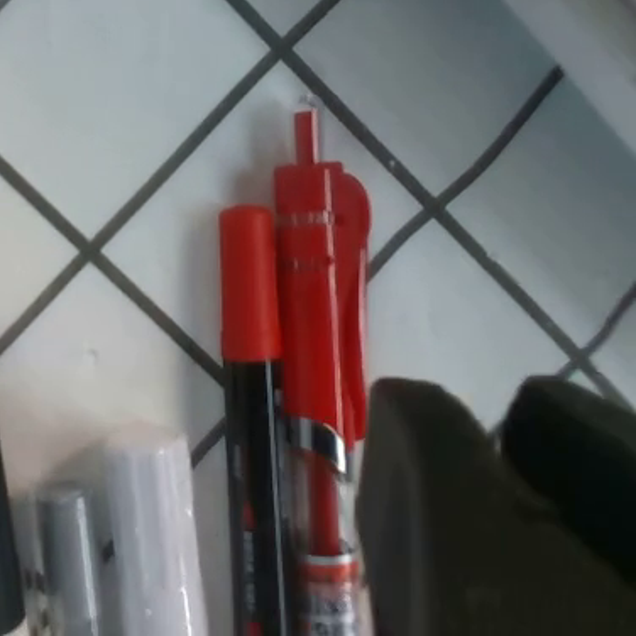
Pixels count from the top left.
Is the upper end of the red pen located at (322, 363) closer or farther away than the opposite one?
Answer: Closer
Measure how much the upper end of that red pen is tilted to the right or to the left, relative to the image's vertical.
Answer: To the left by 1°
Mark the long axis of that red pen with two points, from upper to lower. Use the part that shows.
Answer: (316, 110) and (329, 635)
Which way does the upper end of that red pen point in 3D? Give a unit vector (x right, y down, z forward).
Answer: x=-0.01, y=-0.99, z=-0.14
